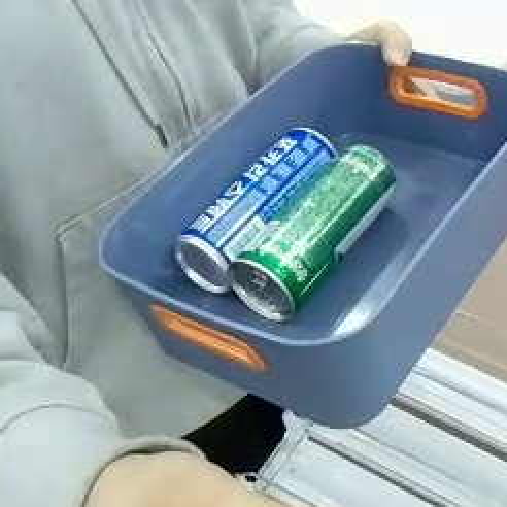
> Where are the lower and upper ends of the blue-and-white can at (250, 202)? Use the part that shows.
(185, 276) and (318, 131)
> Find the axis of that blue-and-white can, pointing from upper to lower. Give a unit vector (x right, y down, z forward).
(-0.56, 0.67, -0.48)
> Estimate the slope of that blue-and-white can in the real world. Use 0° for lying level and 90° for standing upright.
0°
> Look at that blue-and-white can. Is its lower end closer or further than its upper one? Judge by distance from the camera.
closer
